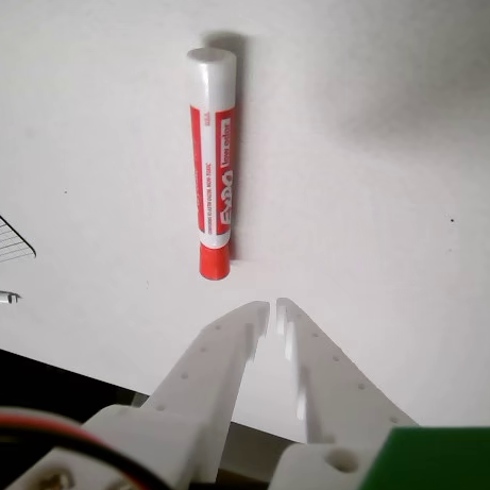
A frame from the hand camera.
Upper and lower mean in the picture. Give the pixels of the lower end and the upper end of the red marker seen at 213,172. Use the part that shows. 214,280 and 211,47
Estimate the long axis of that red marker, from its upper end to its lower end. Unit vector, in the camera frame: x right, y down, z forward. x=-0.05, y=0.72, z=0.69
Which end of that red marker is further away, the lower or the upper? lower
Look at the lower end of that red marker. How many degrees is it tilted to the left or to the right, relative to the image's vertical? right by 1 deg
